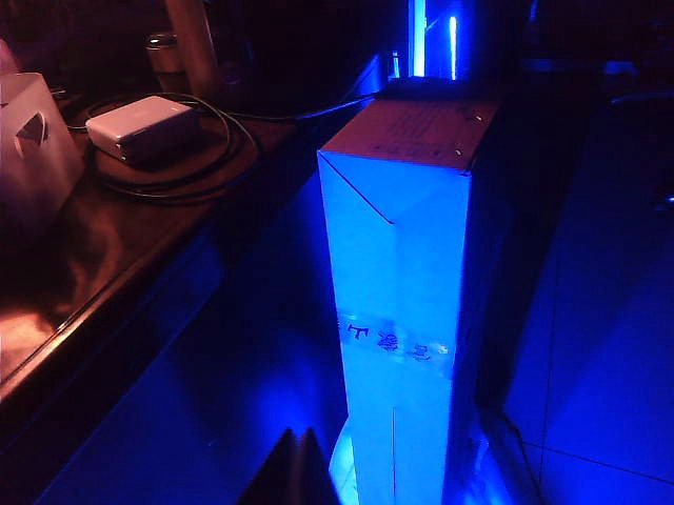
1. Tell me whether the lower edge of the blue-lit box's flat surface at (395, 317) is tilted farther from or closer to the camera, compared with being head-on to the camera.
farther
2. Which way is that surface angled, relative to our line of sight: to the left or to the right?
left
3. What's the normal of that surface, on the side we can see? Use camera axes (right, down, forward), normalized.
x=-0.44, y=0.57, z=-0.69
